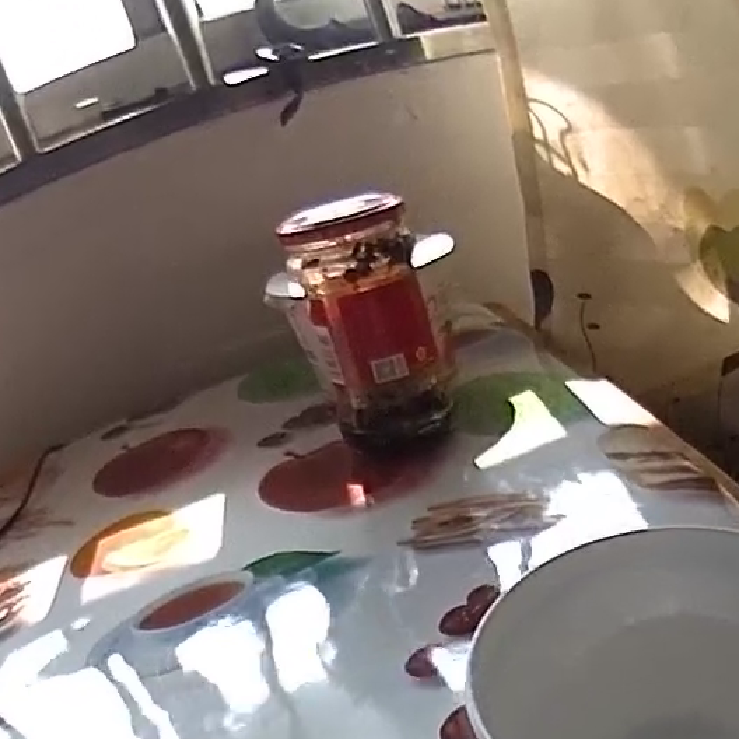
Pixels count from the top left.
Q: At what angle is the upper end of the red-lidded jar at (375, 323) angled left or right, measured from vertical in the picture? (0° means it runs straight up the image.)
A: Left by 17 deg
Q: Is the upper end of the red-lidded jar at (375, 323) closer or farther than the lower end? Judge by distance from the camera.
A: Closer
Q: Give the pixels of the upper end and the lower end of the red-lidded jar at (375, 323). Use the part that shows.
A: (336, 199) and (411, 448)
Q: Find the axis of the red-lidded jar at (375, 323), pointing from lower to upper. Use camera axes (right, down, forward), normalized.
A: (-0.26, -0.91, -0.32)
